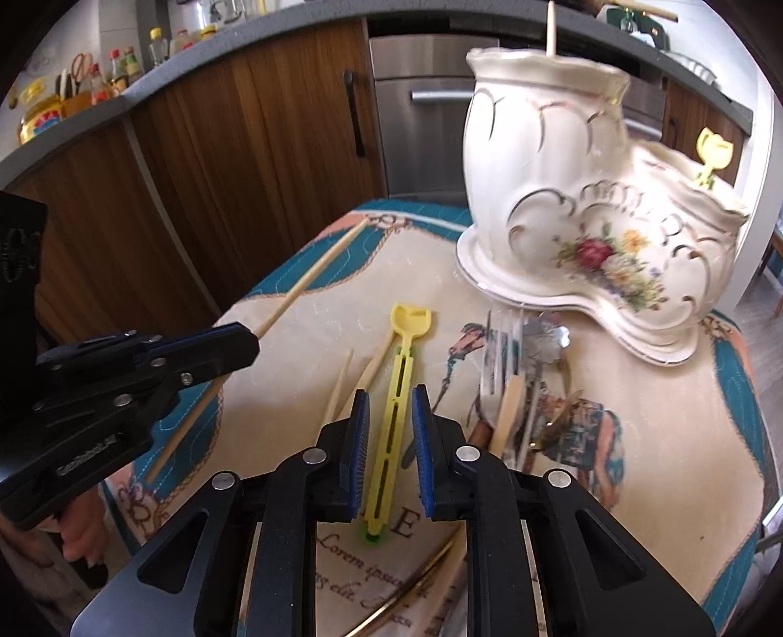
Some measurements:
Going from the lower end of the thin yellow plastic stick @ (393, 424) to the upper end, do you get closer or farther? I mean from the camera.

farther

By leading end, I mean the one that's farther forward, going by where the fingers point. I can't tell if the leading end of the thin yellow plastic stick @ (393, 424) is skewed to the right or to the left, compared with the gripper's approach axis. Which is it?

to the right

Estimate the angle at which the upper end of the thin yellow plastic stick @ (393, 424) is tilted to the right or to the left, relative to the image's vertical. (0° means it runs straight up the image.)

to the right by 9 degrees

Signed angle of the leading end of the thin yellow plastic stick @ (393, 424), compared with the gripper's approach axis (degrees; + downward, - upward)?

-35

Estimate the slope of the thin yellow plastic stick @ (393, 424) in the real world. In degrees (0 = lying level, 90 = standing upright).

0 degrees

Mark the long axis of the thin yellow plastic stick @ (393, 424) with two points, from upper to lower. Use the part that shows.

(412, 304) and (372, 541)

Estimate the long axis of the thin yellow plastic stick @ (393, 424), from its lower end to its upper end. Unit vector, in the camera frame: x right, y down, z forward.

(0.15, -0.75, 0.65)

